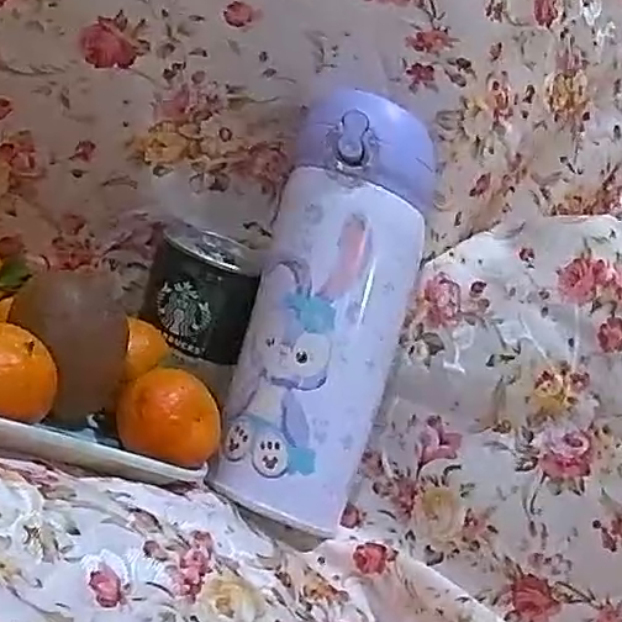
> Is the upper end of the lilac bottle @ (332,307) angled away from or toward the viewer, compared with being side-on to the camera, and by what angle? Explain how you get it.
Ends: upper (378,94); lower (268,521)
Axis, lower to upper (right, down, forward): x=0.30, y=-0.95, z=0.11
Result: 8° away
